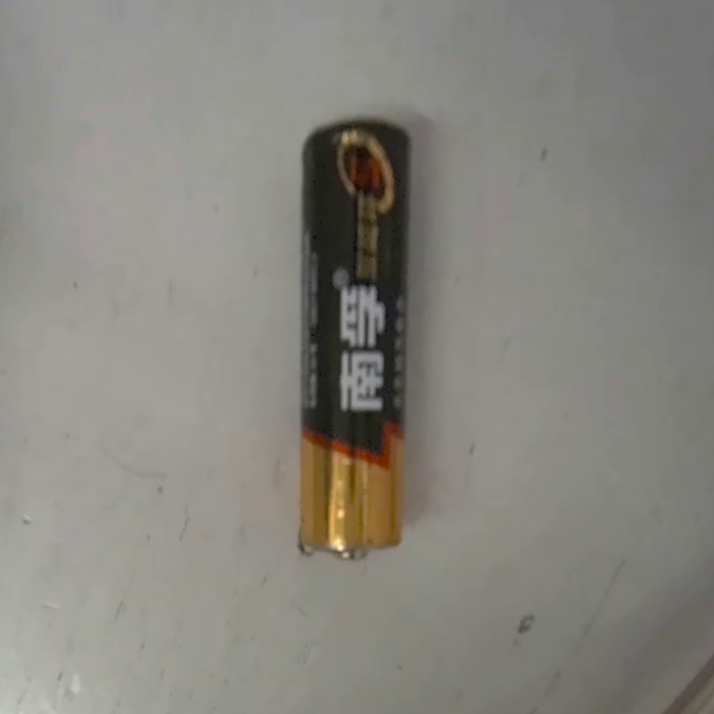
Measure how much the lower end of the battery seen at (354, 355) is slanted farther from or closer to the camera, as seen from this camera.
closer by 9°
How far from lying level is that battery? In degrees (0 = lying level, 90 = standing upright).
2°
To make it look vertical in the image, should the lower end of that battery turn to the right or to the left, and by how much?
0°
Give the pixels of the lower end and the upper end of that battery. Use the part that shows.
(354, 558) and (355, 119)
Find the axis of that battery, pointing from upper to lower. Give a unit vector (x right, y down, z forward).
x=0.02, y=0.99, z=-0.14
